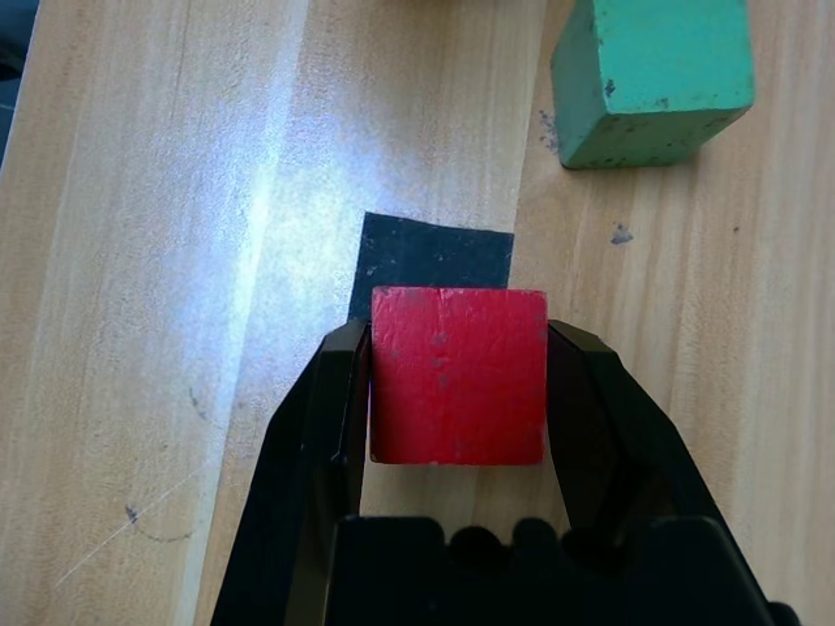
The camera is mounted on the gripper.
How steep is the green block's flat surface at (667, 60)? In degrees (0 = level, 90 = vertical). 5°.
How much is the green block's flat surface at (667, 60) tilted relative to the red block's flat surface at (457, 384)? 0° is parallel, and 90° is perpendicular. 2°.
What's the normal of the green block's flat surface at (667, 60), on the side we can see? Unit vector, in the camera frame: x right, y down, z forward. x=0.01, y=-0.03, z=-1.00
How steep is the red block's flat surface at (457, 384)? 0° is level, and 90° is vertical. 4°.
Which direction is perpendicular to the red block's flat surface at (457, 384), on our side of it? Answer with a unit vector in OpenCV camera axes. x=0.03, y=-0.06, z=-1.00
